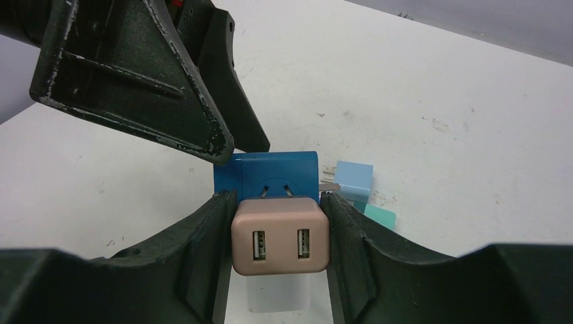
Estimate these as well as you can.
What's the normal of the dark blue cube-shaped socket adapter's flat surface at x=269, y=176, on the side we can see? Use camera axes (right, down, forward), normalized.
(0.08, -0.06, -1.00)
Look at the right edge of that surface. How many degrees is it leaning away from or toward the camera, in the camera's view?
1 degree away.
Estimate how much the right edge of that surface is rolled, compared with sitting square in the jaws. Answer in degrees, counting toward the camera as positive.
-4
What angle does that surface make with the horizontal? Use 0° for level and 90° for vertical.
33 degrees.
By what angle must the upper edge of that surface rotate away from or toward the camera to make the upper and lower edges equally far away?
Turn it 1 degree toward the camera.
